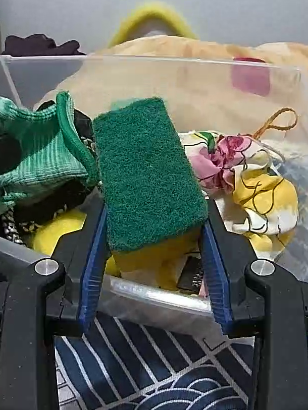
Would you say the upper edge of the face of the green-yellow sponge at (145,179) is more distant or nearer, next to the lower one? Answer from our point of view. more distant
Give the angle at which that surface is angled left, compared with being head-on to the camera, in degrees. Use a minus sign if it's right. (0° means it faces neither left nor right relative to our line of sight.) 10
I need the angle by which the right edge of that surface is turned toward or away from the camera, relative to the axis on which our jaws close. 8 degrees toward
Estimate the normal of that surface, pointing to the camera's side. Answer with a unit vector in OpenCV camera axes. x=-0.13, y=-0.45, z=-0.88
